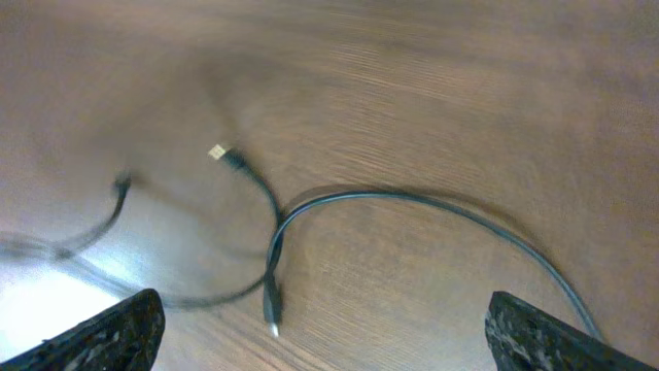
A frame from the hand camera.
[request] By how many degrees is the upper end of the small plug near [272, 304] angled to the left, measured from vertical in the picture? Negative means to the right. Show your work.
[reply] Ends: upper [269, 273]; lower [275, 337]
Result: 5
